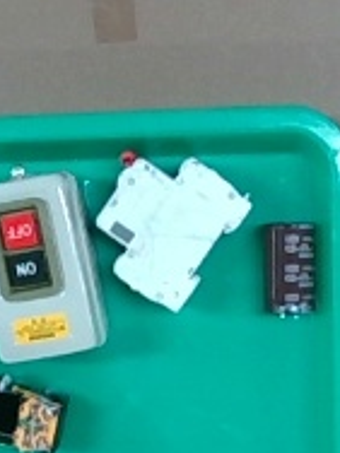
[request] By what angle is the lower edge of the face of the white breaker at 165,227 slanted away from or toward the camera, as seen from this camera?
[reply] away from the camera by 1°
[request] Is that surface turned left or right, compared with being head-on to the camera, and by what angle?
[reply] left by 4°
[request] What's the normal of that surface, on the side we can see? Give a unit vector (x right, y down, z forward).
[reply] (-0.06, 0.01, -1.00)
